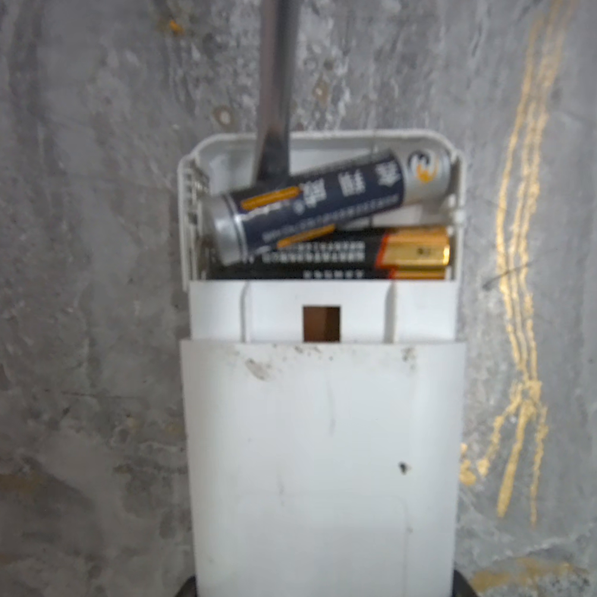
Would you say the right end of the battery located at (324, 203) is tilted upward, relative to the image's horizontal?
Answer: yep
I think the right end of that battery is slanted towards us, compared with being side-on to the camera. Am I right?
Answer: nope
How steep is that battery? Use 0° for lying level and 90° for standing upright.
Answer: 14 degrees
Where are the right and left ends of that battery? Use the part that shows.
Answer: (449, 159) and (207, 244)
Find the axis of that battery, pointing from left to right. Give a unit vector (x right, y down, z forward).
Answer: (0.92, -0.34, 0.17)
